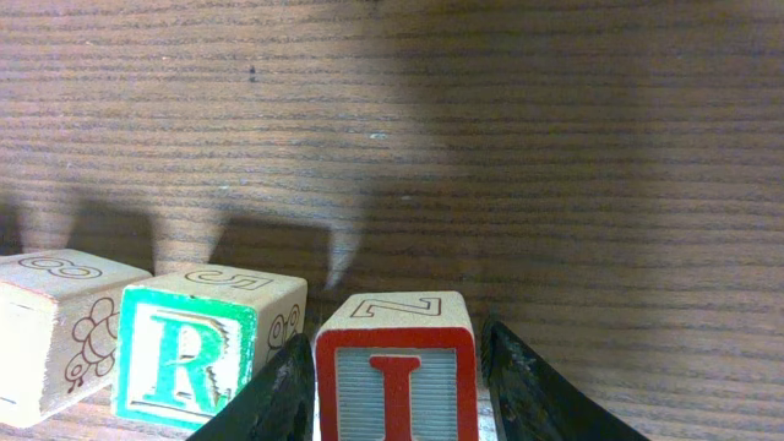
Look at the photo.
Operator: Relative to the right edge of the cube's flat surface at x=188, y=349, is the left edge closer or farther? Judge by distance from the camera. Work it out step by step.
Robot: Normal (right, down, forward): (-0.09, 0.04, -0.99)
Result: Farther
